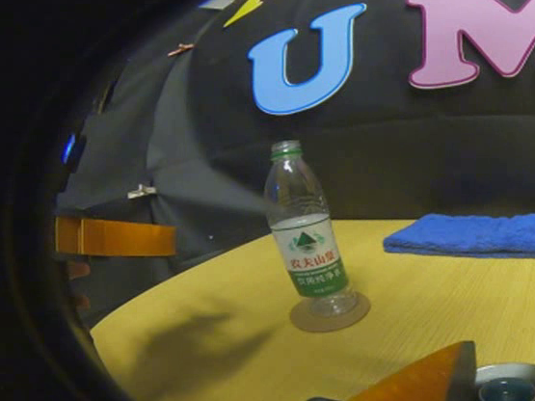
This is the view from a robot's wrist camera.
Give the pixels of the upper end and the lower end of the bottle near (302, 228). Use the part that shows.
(285, 140) and (337, 315)
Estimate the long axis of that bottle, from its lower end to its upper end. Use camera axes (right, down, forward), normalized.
(-0.29, -0.96, -0.04)
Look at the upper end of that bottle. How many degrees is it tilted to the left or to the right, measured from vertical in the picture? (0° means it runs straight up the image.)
17° to the left
